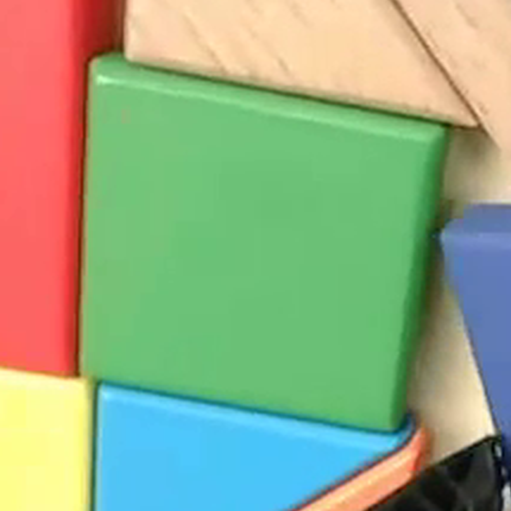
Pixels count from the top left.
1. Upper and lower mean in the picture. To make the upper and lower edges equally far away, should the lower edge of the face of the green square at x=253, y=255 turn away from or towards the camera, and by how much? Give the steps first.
Normal (right, down, forward): x=-0.27, y=0.34, z=-0.90
Result: Turn it 21° towards the camera
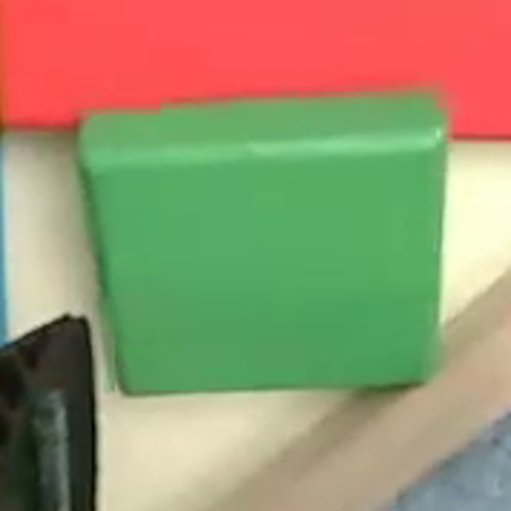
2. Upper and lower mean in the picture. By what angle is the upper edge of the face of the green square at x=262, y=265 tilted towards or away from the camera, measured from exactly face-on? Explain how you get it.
Normal (right, down, forward): x=0.04, y=0.64, z=-0.77
Result: 40° towards
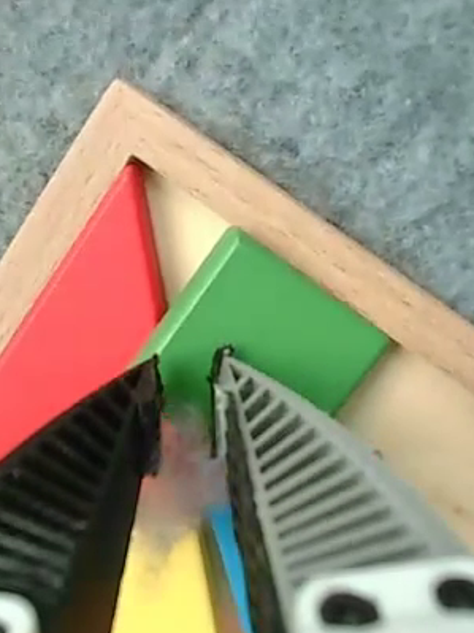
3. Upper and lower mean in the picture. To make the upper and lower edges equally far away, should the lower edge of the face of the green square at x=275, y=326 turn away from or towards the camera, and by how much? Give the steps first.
Normal (right, down, forward): x=-0.03, y=0.28, z=-0.96
Result: Turn it 17° towards the camera
